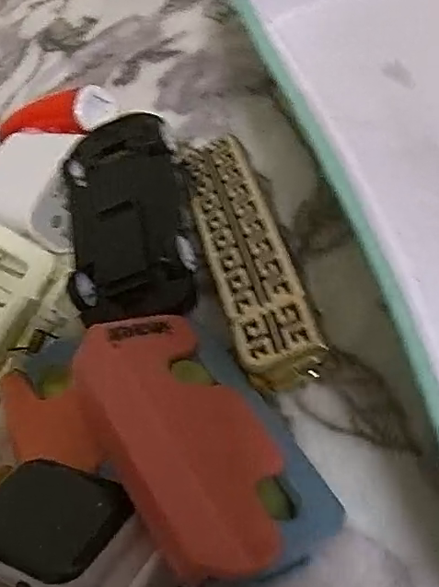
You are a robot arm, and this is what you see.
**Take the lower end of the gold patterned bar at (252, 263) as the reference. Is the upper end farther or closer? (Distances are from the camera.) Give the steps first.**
Ends: upper (207, 141); lower (293, 389)
Axis, lower to upper (right, down, forward): [-0.23, -0.80, 0.55]
Result: Farther.

